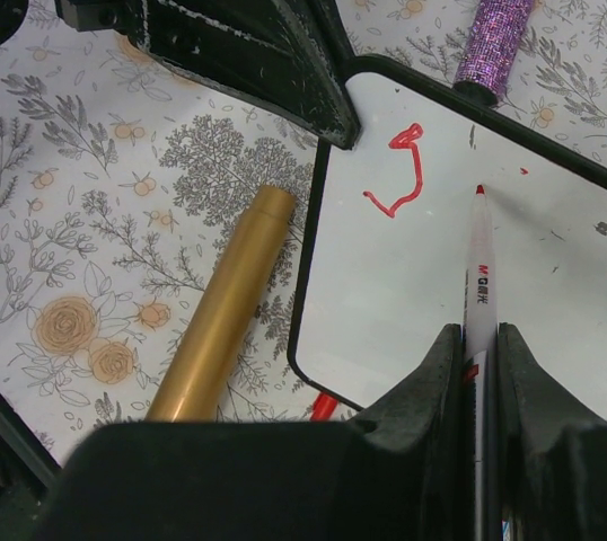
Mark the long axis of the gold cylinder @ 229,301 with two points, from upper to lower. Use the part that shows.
279,189 and 175,426
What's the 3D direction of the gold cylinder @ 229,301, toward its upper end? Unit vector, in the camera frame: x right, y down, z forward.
x=0.35, y=-0.92, z=0.15
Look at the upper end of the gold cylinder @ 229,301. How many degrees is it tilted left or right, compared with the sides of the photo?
24 degrees right.
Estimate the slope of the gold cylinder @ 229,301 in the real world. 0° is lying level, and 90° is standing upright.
3 degrees.
